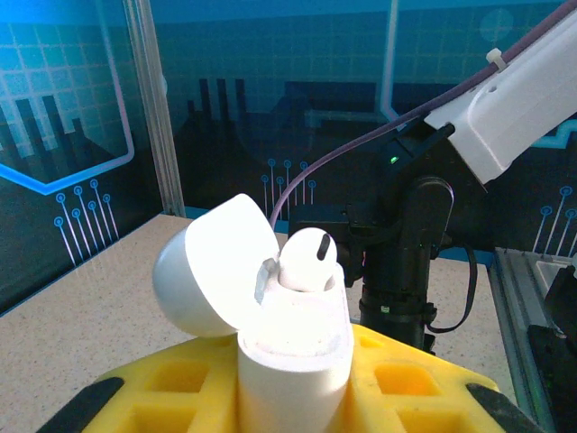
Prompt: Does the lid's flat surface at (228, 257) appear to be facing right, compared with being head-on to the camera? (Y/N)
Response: Y

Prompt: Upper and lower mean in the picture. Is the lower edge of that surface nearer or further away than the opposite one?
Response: nearer

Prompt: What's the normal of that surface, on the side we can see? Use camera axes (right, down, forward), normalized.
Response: (0.87, -0.44, -0.21)

